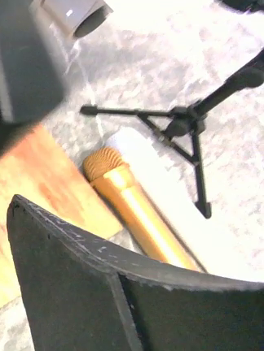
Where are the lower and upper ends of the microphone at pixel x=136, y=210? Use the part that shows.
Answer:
x=186, y=277 and x=93, y=152
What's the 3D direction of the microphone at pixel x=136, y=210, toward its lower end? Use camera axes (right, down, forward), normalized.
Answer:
x=0.55, y=0.84, z=0.04
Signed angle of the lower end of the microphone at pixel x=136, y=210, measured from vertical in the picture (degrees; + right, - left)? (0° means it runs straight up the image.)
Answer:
37
